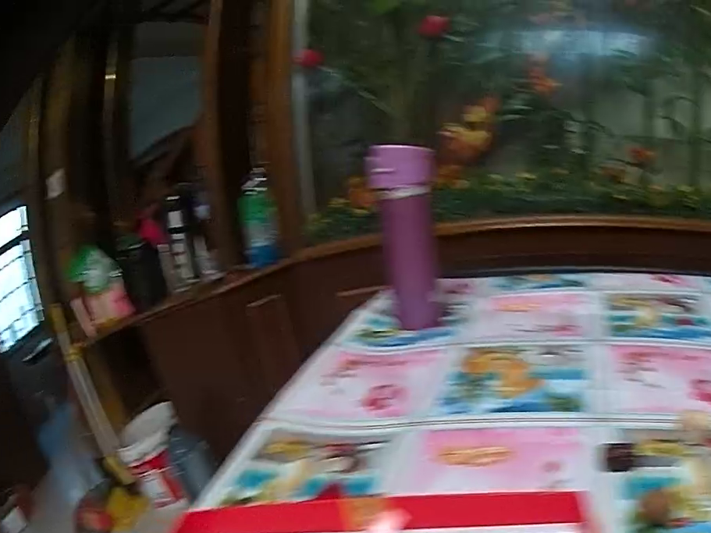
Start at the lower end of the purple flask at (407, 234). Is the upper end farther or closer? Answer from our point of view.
Closer.
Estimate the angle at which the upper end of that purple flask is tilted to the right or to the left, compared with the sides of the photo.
Left by 7°.
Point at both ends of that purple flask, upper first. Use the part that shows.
(398, 140) and (421, 329)
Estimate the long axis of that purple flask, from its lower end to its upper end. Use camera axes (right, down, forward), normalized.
(-0.22, -0.95, -0.20)
